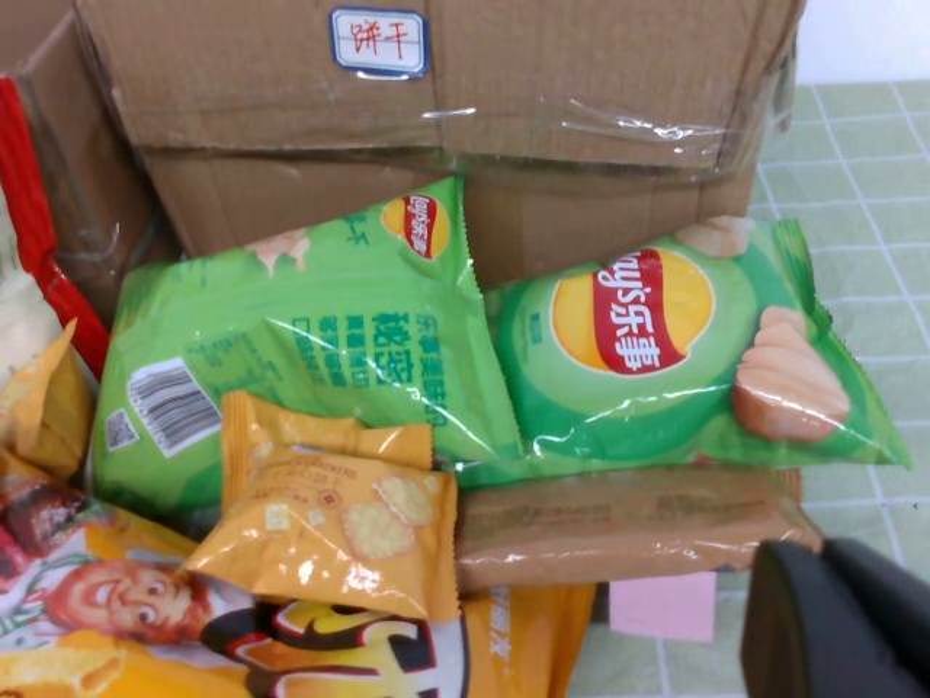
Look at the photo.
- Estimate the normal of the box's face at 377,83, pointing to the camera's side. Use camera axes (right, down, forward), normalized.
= [-0.18, 0.72, -0.67]
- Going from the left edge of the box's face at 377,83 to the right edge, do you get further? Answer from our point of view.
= No
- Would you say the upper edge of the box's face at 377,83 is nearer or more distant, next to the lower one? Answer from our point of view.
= Nearer
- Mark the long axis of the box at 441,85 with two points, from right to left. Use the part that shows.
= 790,94 and 83,73
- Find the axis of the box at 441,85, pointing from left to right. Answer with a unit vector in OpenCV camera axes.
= [0.98, 0.08, -0.16]
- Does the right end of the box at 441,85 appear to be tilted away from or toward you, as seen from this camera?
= Toward
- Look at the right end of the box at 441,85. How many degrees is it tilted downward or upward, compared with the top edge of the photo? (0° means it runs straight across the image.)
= Down by 2 degrees
